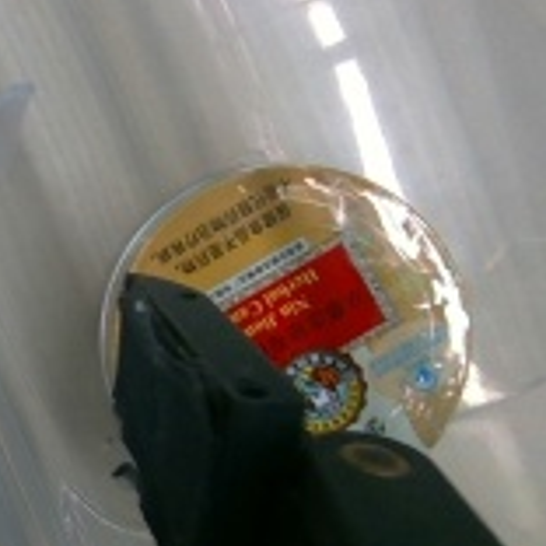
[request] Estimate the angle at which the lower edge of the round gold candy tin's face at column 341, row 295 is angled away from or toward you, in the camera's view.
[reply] away from me by 4 degrees
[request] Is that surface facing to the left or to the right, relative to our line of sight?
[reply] to the right
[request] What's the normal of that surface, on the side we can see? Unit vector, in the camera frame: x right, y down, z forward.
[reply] x=0.35, y=0.03, z=-0.93
